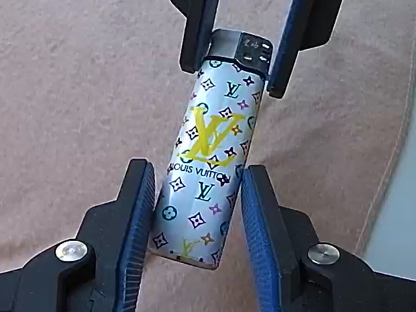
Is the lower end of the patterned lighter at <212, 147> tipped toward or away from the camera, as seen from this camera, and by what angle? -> Toward by 12 deg.
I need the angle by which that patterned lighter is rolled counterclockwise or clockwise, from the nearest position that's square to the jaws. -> Clockwise by 19 deg.
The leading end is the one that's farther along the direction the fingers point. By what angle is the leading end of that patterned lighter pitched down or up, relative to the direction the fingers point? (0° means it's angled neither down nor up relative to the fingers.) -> Up by 53 deg.
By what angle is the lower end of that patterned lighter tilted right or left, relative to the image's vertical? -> Left by 15 deg.
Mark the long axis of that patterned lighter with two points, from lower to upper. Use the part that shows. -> <180, 261> and <243, 33>
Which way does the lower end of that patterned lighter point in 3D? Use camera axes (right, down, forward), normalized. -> (-0.26, 0.95, -0.17)
